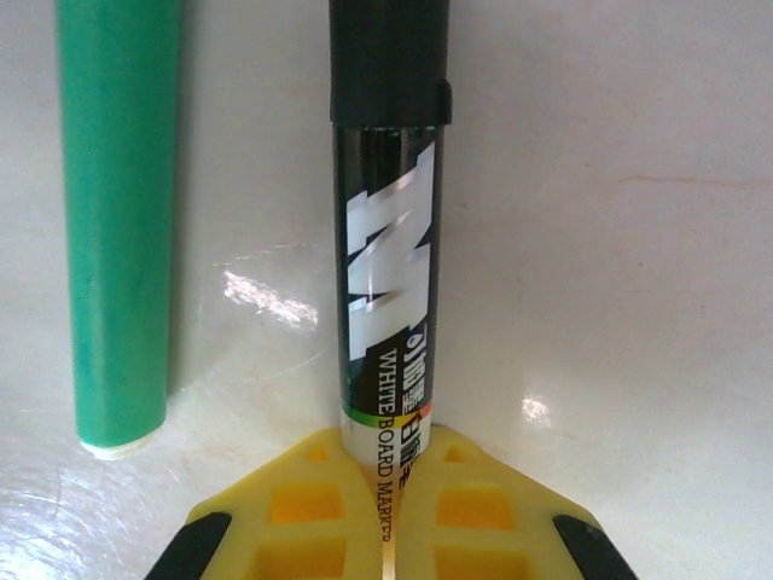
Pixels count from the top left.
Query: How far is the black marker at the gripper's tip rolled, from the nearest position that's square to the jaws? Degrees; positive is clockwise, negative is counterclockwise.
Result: 0
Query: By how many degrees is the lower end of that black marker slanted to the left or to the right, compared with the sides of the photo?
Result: 0 degrees
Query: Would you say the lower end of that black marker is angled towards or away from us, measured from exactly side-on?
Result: Away from us
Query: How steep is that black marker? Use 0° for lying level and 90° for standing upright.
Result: 2 degrees
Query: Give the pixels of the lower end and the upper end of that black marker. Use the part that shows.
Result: (387, 540) and (388, 0)
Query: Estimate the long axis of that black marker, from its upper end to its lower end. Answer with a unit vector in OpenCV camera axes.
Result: x=0.00, y=0.94, z=0.33
